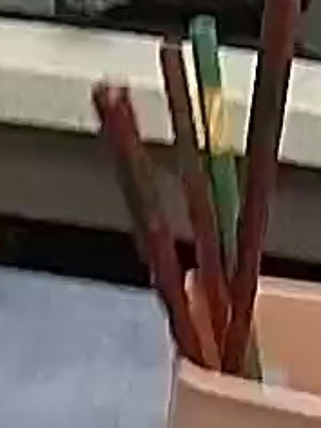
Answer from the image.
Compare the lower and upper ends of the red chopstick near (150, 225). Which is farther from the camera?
lower
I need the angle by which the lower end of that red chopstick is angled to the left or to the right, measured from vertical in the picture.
18° right
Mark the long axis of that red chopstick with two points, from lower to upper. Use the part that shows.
(197, 369) and (104, 82)
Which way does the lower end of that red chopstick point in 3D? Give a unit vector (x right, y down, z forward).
(0.22, 0.71, 0.67)
